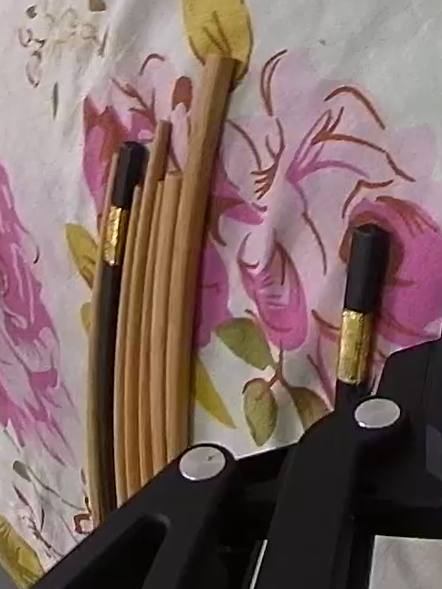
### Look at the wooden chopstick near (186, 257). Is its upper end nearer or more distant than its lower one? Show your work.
Ends: upper (222, 54); lower (177, 461)
Axis, lower to upper (right, down, forward): x=0.13, y=-0.90, z=-0.41
Result: Nearer

